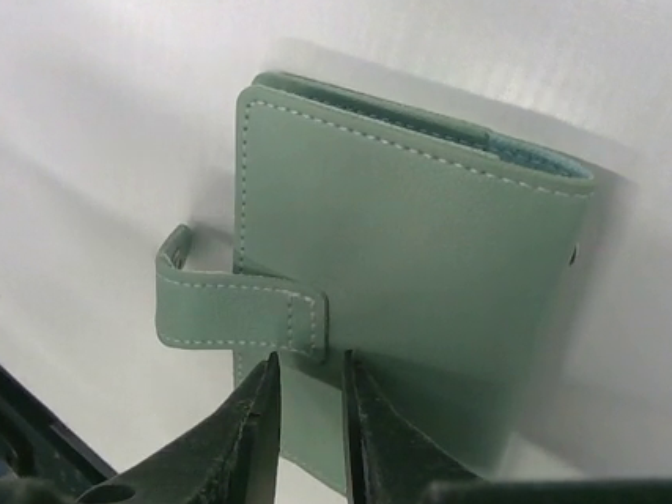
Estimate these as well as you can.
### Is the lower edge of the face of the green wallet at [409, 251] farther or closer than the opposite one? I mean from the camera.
farther

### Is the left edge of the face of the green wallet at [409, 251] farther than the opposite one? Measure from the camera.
yes

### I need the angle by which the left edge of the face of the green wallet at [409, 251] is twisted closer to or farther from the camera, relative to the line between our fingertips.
farther by 29°

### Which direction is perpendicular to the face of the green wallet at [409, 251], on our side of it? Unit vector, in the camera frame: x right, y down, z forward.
(-0.49, 0.35, -0.80)

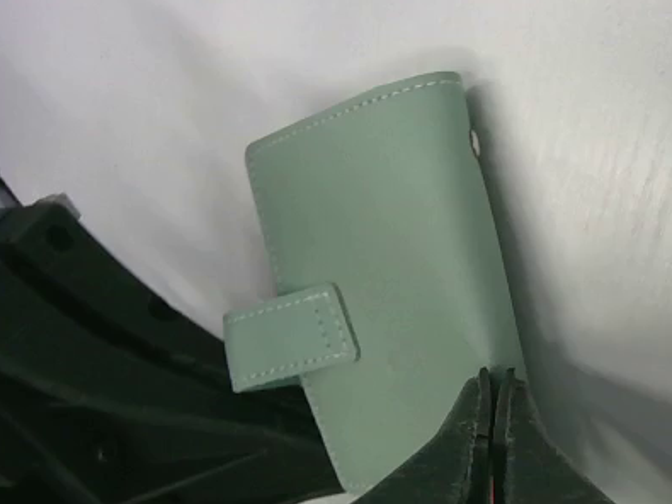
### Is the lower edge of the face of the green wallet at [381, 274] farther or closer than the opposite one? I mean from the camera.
farther

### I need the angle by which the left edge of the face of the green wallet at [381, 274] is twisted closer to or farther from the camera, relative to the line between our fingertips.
farther by 27°

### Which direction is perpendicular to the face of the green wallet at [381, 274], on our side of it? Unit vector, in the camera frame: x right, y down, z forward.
(-0.68, 0.17, -0.72)

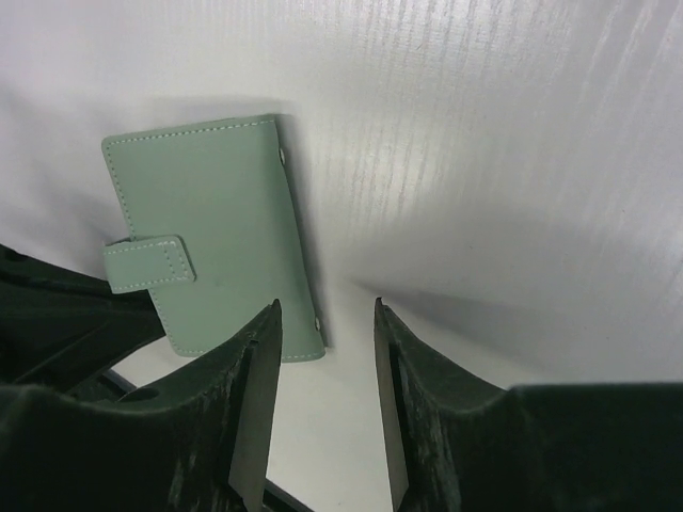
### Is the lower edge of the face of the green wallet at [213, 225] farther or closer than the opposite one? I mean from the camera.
farther

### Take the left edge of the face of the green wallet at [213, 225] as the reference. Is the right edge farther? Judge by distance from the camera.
no

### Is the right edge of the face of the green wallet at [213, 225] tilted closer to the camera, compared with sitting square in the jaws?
yes

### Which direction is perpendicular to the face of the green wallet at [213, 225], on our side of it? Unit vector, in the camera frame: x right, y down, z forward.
(-0.20, 0.37, -0.91)

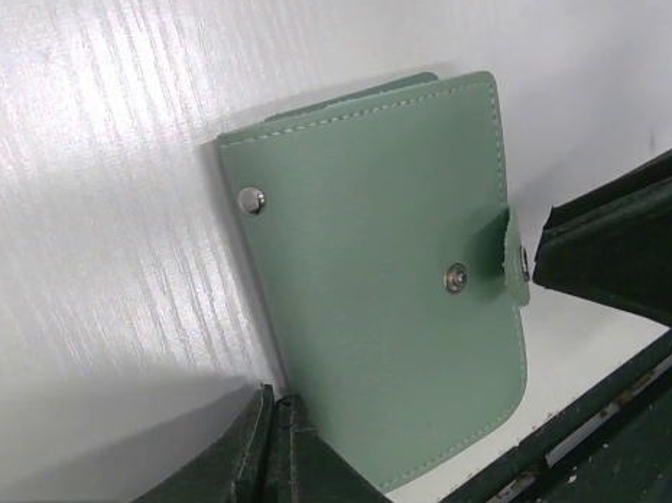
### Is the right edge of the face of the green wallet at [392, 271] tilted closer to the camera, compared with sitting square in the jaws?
no

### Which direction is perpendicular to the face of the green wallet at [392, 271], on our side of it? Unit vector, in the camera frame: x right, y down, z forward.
(0.53, 0.07, -0.84)

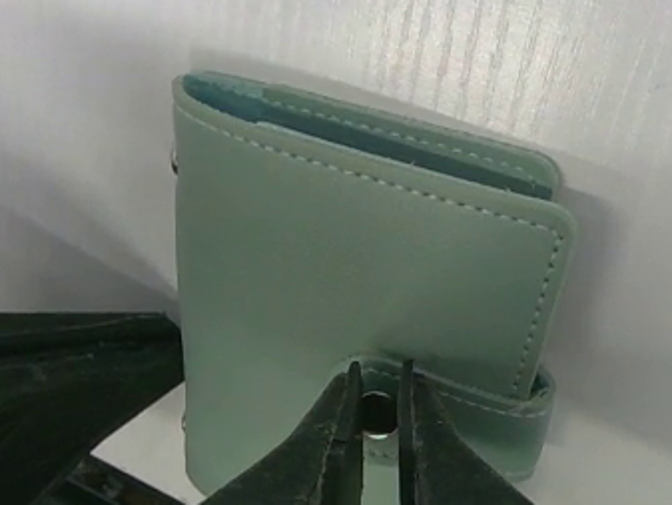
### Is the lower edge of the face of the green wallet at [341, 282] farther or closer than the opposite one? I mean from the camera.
farther

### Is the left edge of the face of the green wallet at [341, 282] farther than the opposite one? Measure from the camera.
yes

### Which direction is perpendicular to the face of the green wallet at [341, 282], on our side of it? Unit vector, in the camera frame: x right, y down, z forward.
(-0.43, 0.45, -0.78)

